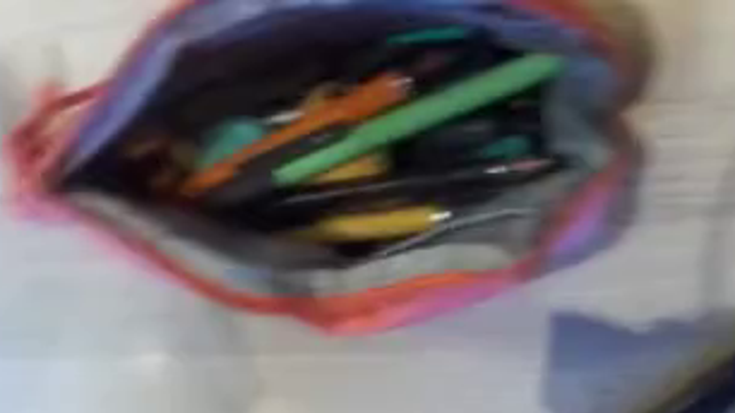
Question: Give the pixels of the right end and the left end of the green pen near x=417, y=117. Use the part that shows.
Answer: x=561, y=56 and x=273, y=178

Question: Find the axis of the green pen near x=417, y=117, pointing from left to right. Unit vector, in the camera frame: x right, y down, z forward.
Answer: x=0.88, y=-0.37, z=-0.31

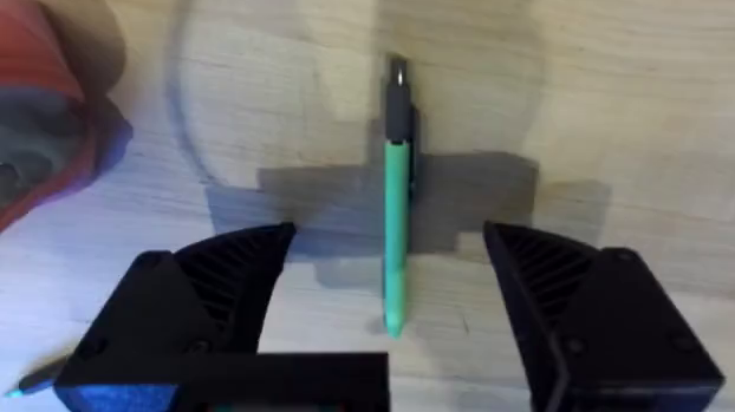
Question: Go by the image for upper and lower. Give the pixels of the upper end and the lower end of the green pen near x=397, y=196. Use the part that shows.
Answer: x=401, y=57 and x=393, y=337

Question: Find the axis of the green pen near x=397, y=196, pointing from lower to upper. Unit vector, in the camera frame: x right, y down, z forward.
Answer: x=-0.01, y=-0.87, z=-0.50

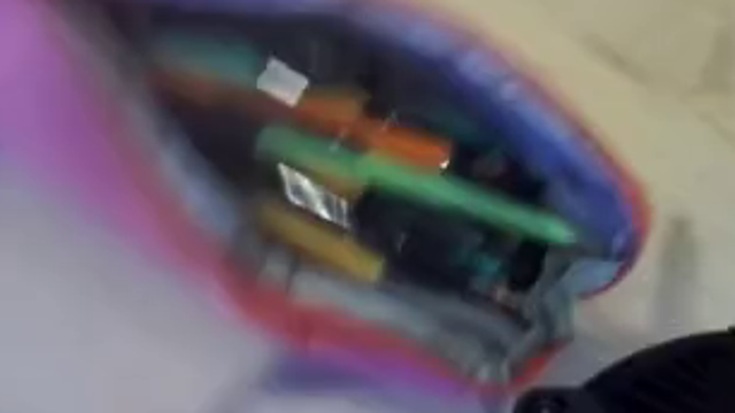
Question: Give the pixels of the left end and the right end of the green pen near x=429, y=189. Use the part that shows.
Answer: x=258, y=136 and x=579, y=237

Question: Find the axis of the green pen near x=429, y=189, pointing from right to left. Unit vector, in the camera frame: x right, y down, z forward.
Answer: x=-0.95, y=-0.29, z=-0.09

